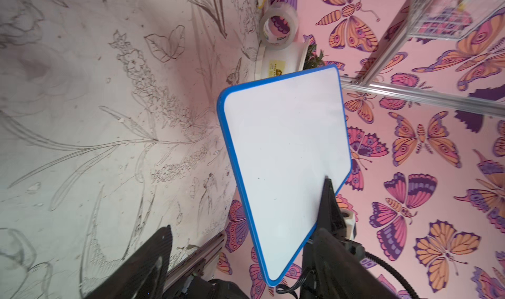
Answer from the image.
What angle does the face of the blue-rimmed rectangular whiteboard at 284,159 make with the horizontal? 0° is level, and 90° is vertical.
36°
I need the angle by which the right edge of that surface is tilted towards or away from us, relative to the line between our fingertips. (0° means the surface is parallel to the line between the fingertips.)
Away by 42°
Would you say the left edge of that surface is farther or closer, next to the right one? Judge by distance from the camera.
Closer
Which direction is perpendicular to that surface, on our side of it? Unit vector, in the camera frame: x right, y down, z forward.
(0.71, 0.02, -0.71)
